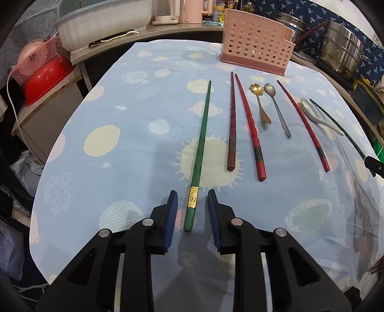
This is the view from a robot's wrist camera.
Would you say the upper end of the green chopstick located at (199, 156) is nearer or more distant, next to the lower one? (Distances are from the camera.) More distant.
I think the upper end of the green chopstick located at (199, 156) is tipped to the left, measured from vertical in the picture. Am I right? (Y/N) N
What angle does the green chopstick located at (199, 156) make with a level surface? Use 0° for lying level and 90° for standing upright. 1 deg.
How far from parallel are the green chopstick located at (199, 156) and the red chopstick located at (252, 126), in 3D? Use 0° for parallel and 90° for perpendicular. 4 deg.
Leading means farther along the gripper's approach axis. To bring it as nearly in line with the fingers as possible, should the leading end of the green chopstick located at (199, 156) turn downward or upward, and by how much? Turn it down by 39 deg.
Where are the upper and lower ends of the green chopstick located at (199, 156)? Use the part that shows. (210, 80) and (186, 232)
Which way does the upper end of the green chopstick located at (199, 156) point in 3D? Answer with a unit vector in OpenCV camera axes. (0.15, -0.80, 0.57)
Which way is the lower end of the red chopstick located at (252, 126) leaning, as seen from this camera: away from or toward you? Toward.
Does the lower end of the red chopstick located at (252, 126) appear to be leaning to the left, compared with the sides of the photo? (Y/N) N
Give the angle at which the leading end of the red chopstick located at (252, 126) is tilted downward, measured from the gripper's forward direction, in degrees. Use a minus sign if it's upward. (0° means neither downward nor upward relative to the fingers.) -40
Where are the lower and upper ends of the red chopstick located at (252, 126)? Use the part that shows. (262, 180) and (235, 73)
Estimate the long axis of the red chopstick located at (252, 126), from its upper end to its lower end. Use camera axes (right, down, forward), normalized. (-0.09, 0.82, -0.56)
